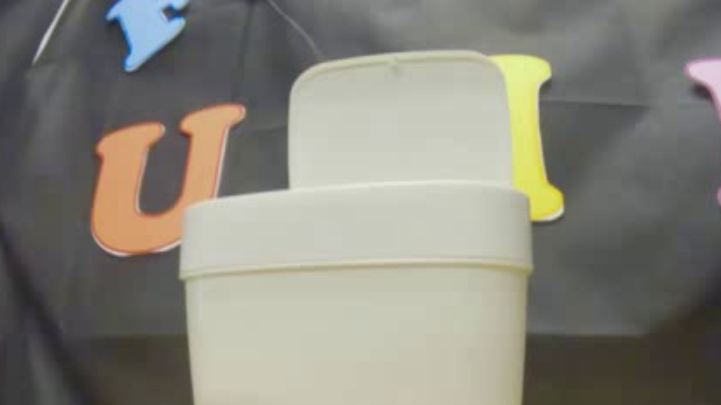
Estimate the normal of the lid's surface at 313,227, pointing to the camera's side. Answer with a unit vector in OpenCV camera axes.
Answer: [-0.22, -0.23, -0.95]
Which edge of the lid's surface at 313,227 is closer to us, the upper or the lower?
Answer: lower
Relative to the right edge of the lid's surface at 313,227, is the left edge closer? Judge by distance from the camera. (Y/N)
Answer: N
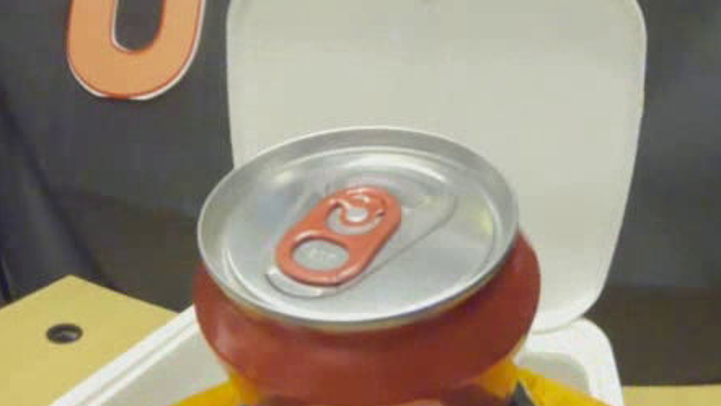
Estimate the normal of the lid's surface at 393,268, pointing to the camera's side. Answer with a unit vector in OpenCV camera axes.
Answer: [-0.11, -0.66, -0.74]
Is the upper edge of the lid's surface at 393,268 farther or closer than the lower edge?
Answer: farther
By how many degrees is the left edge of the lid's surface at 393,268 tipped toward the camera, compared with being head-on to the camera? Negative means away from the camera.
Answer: -4
